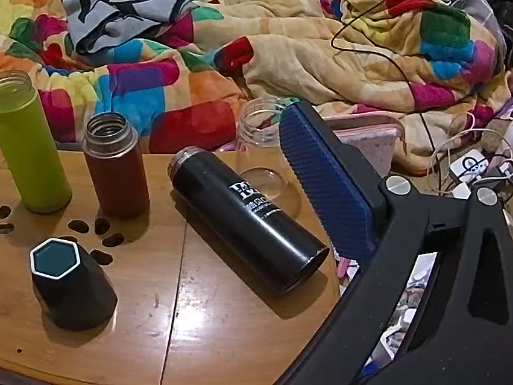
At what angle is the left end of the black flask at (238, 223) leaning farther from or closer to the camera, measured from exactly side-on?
Farther by 28°

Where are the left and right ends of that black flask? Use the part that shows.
(173, 159) and (305, 283)

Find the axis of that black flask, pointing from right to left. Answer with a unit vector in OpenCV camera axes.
[-0.67, -0.58, 0.46]

